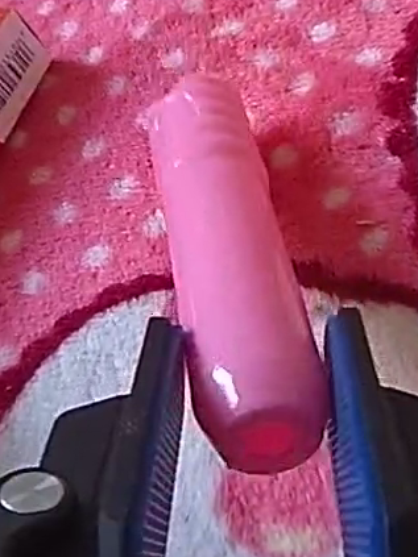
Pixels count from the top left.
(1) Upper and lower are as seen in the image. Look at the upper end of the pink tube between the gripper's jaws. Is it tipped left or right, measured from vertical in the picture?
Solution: Left.
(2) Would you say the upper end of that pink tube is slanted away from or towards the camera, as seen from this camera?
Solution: Away.
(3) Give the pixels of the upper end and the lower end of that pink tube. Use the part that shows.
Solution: x=186, y=74 and x=280, y=471
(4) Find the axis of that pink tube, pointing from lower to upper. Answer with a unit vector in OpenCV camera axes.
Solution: (-0.14, -0.68, 0.72)
